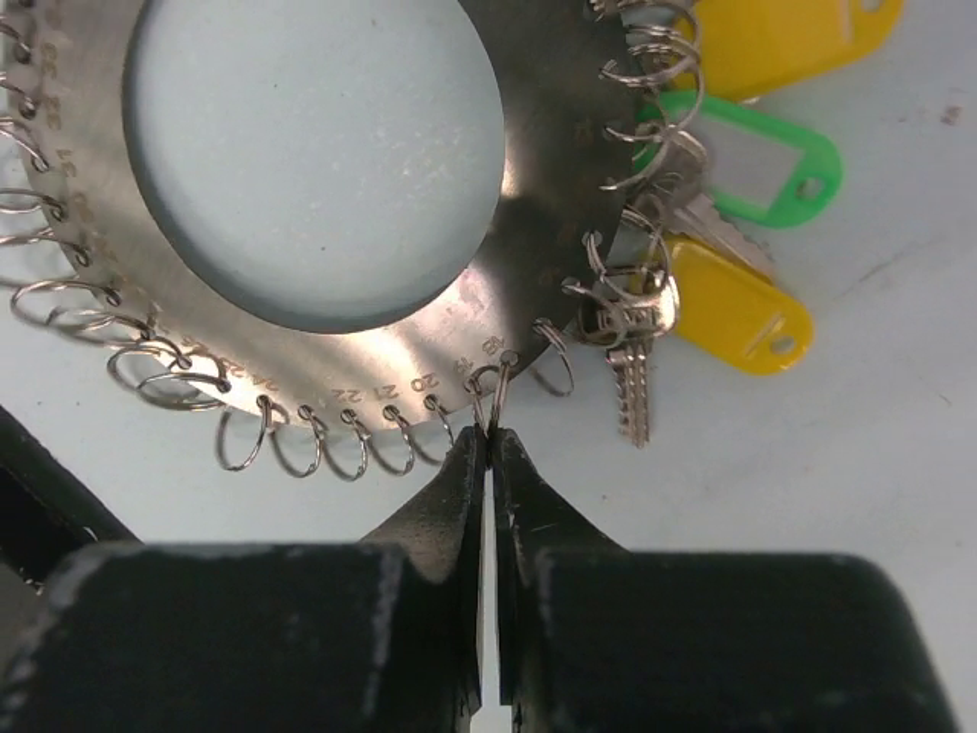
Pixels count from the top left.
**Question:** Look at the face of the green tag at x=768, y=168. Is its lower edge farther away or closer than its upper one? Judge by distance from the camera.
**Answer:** Farther away.

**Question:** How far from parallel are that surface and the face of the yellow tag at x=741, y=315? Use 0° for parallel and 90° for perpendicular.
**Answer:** 2°.

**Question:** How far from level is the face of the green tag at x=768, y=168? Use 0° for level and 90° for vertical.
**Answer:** 5°.

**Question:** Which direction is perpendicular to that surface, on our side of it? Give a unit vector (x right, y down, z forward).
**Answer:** (-0.09, 0.46, -0.89)

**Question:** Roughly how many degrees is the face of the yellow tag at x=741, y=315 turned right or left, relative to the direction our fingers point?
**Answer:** Left by 3°.

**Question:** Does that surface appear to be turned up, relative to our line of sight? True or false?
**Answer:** False.

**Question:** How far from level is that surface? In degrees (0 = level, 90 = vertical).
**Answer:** 5°.

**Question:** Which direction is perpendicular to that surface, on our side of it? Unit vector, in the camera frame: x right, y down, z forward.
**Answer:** (-0.06, 0.47, -0.88)

